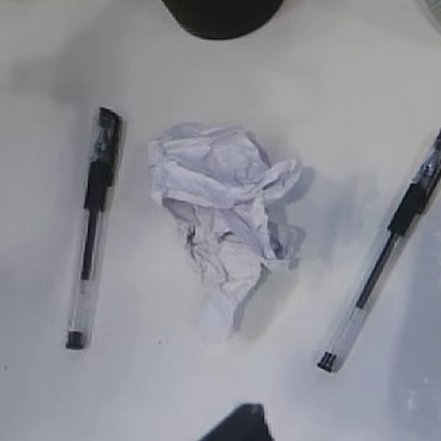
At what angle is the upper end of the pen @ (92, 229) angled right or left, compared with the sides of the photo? right by 7 degrees
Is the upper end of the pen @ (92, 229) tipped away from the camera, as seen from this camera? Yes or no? yes
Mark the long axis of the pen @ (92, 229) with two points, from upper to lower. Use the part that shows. (108, 109) and (77, 349)
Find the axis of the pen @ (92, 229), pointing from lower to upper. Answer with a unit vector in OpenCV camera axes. x=0.08, y=-0.94, z=0.32
